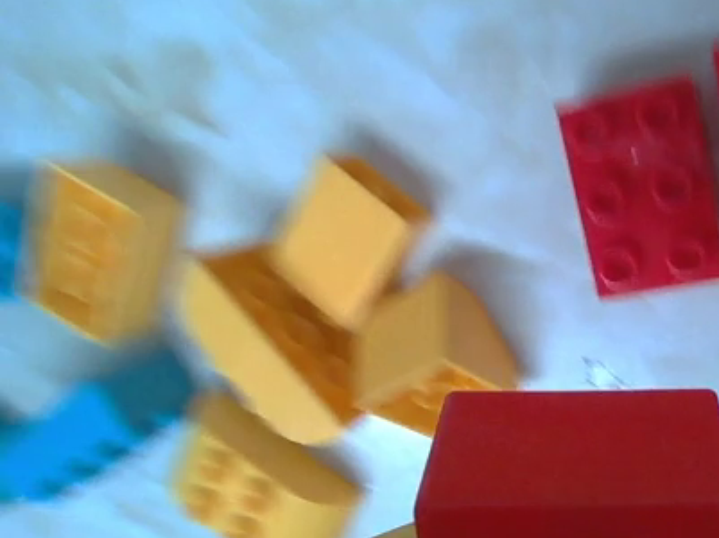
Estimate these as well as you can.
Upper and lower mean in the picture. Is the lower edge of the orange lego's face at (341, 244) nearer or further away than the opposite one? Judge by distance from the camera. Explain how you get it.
Normal (right, down, forward): (-0.52, 0.20, -0.83)
Result: Further away.
